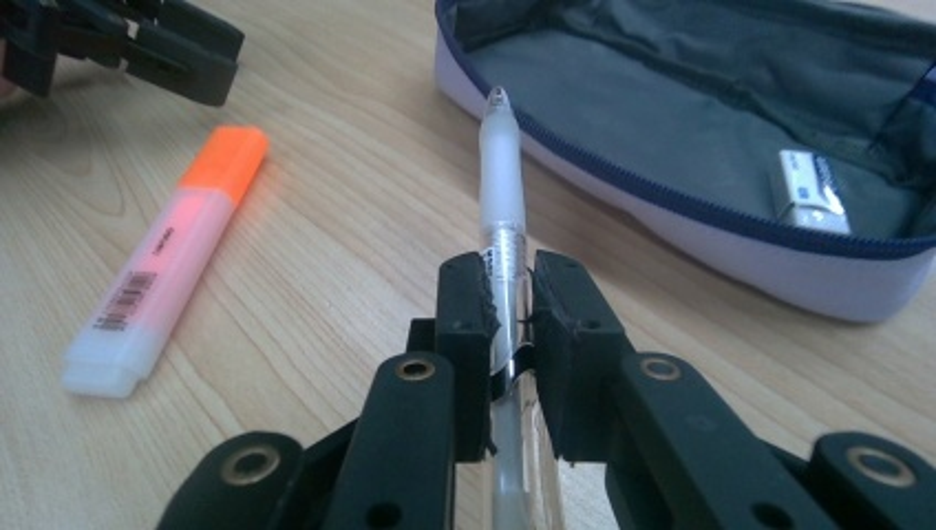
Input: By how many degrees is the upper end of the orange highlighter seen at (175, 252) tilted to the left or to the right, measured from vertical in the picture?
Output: Right by 30 degrees.
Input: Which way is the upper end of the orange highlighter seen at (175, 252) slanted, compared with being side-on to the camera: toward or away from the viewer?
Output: Away.
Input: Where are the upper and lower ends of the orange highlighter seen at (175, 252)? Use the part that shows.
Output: (248, 124) and (91, 398)
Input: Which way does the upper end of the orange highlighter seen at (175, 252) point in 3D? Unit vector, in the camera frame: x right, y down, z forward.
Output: x=0.09, y=-0.80, z=0.59
